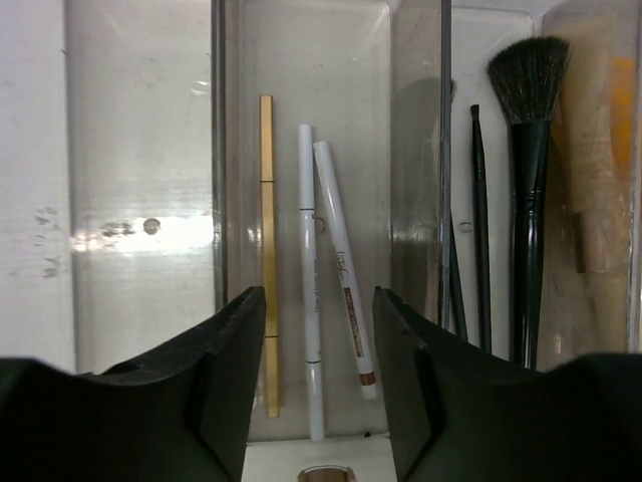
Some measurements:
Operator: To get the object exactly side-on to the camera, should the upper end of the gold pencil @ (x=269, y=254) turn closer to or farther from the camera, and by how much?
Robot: Turn it farther from the camera by 5 deg.
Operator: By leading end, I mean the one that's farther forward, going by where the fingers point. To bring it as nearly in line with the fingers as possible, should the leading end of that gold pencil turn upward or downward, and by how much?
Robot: Turn it downward by 44 deg.
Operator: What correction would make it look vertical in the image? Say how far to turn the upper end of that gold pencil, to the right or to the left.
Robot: Turn it to the right by 2 deg.
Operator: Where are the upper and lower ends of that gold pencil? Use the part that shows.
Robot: (x=265, y=94) and (x=275, y=417)
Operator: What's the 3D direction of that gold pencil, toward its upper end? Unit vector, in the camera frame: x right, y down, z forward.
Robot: (-0.02, -1.00, -0.05)
